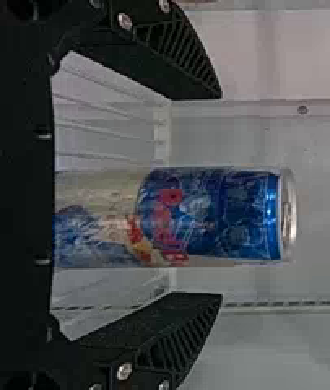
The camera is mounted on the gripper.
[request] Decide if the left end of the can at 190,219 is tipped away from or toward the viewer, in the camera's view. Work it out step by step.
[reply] Ends: left 53,215; right 296,222
Axis, right to left (right, down, forward): [-0.88, -0.03, 0.48]
Result: away
